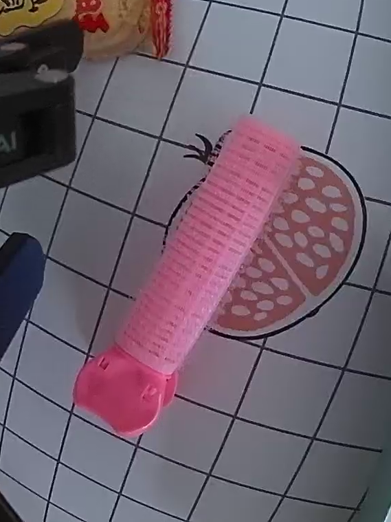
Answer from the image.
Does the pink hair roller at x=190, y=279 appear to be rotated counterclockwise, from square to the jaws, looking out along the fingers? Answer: No.
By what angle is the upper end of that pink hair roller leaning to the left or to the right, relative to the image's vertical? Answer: 29 degrees to the right.
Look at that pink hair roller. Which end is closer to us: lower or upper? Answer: The upper end.
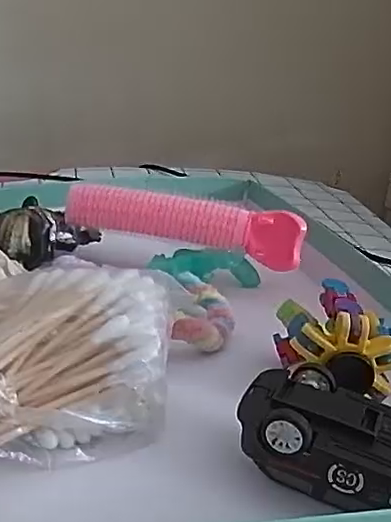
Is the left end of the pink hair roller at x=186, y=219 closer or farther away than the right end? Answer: Farther away.
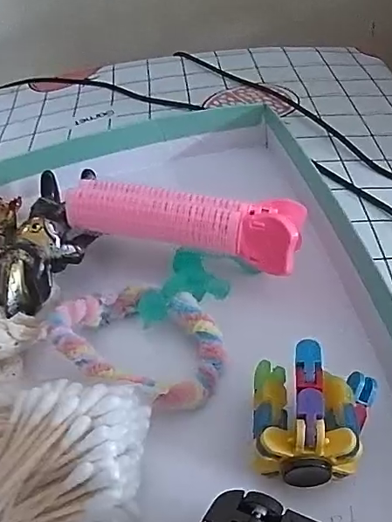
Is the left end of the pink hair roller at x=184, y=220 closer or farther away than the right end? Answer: Farther away.
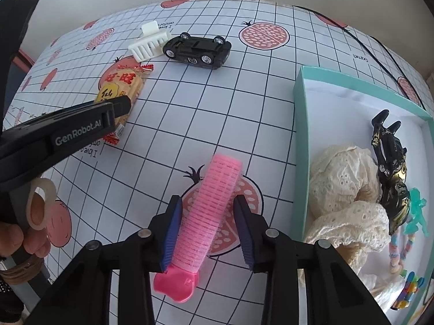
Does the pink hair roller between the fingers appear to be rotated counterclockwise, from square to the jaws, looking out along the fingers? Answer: No.
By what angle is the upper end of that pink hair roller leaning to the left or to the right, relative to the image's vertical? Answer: 22 degrees to the right.
